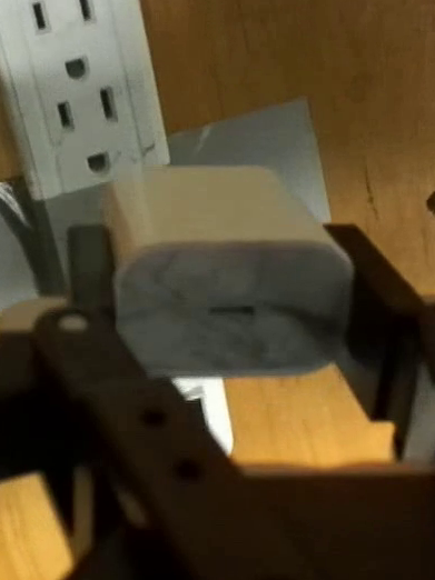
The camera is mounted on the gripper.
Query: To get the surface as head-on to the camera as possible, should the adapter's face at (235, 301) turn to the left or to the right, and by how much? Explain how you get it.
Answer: Normal (right, down, forward): x=0.15, y=0.42, z=-0.90
Result: Turn it 11° to the left
